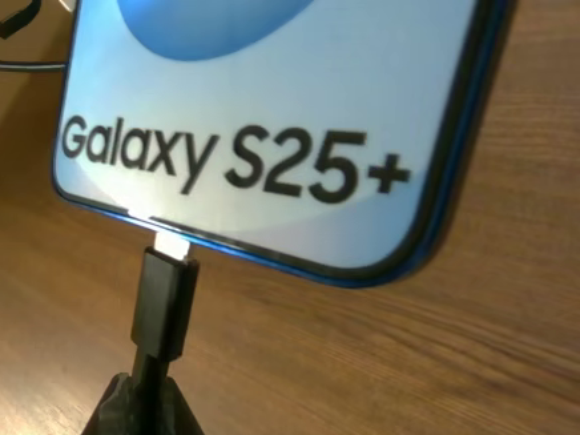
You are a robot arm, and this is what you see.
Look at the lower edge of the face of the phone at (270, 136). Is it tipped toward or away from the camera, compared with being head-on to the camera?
toward the camera
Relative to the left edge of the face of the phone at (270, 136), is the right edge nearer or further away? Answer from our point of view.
nearer
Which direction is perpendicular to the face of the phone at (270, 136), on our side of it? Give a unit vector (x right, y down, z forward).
x=-0.32, y=-0.08, z=-0.94
